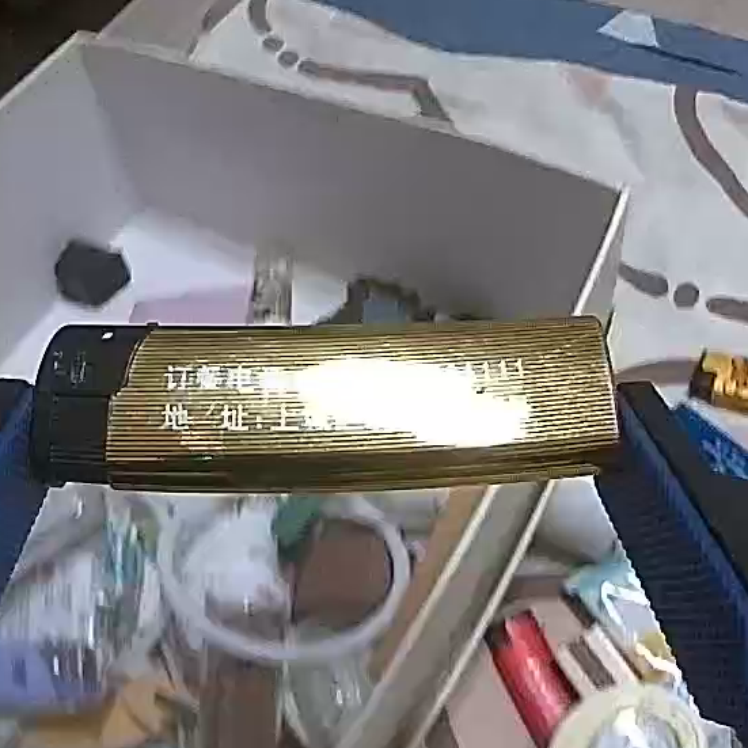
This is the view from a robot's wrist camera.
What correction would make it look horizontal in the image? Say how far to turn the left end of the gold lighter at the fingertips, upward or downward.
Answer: Turn it 1 degree up
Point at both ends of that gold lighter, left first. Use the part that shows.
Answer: (31, 407) and (615, 397)
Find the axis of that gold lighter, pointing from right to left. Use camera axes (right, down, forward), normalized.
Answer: [-1.00, 0.03, -0.04]
